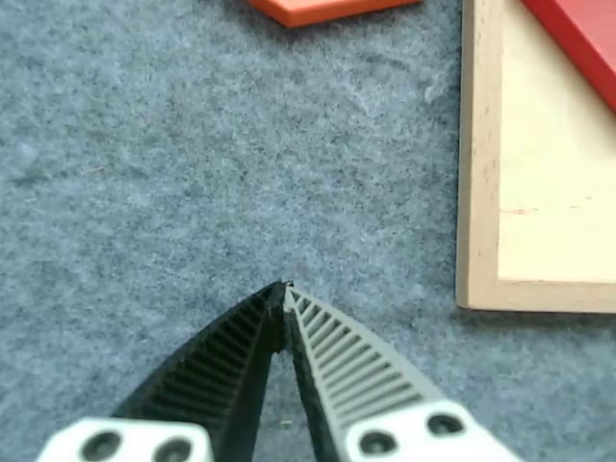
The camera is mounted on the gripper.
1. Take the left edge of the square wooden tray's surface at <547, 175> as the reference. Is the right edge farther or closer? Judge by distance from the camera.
farther
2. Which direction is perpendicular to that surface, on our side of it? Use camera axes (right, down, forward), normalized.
[0.09, -0.05, -0.99]
